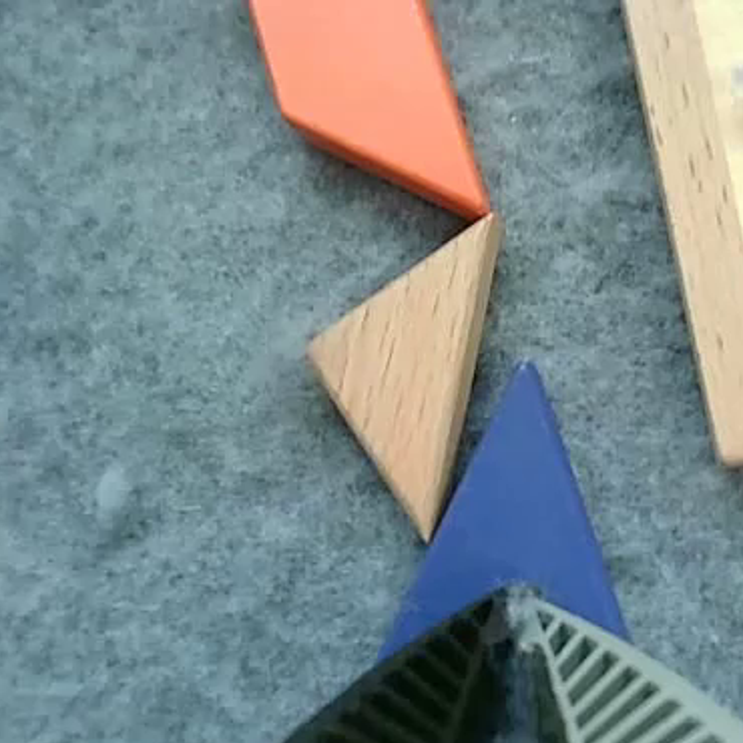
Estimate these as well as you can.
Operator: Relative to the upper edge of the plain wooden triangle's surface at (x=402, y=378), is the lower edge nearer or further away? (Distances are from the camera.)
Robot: nearer
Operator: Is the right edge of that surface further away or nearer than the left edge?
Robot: nearer
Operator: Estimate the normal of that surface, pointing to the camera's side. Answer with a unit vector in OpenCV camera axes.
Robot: [-0.32, -0.17, -0.93]
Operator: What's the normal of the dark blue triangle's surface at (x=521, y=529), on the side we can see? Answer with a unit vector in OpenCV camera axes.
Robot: [-0.32, -0.16, -0.93]
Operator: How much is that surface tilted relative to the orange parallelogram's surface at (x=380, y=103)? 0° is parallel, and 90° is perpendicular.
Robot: 1°
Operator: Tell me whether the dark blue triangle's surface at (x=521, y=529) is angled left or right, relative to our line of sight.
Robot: left
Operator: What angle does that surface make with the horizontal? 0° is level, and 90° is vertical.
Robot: 1°
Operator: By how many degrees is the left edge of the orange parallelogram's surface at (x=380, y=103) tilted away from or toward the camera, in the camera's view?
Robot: away from the camera by 20°
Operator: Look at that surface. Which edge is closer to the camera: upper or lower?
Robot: the lower edge
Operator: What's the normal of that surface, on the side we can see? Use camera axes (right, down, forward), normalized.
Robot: [-0.34, -0.15, -0.93]
